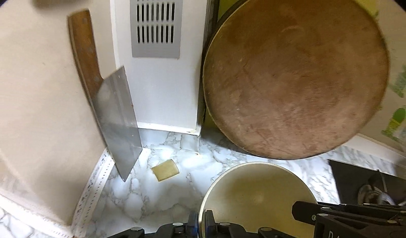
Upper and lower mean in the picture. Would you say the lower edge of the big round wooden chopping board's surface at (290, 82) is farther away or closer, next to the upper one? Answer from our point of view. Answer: Farther away
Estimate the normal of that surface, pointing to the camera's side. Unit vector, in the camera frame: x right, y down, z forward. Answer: x=-0.01, y=0.63, z=-0.77
